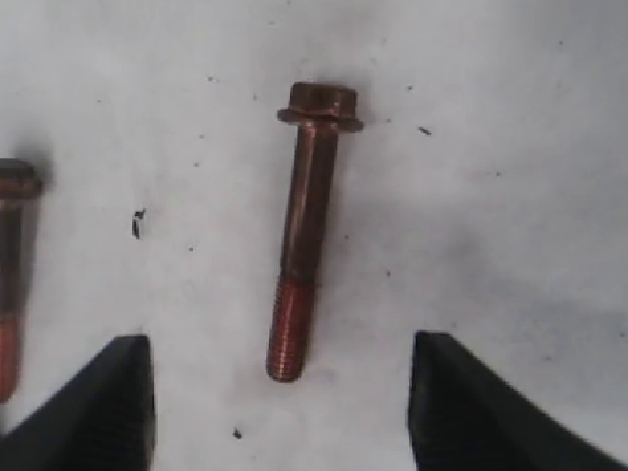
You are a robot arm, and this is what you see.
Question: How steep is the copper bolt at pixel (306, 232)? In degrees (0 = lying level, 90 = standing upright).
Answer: 3 deg

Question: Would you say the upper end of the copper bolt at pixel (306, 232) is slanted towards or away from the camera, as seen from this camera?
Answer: towards the camera

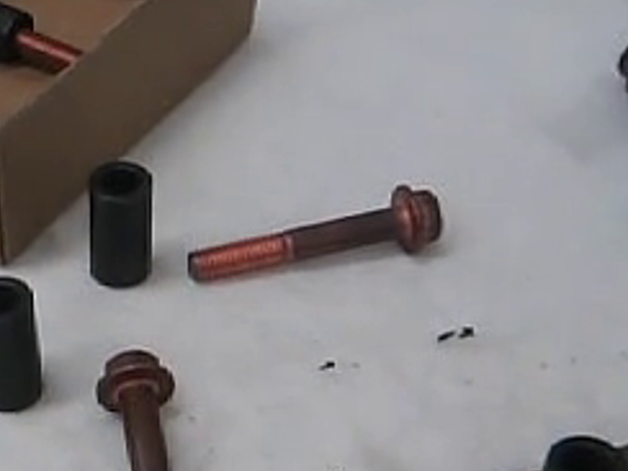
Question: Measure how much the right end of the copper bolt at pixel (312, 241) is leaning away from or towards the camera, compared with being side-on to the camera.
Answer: away from the camera by 18 deg

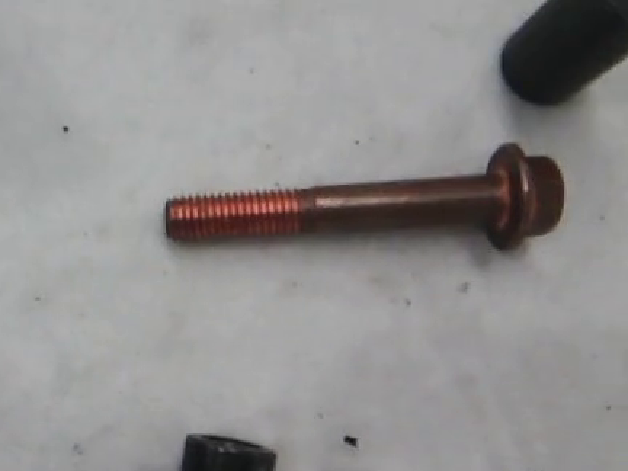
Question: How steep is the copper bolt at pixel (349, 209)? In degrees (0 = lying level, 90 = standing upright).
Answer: 2 deg

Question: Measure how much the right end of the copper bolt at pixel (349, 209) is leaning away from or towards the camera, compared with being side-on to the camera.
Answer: away from the camera by 12 deg

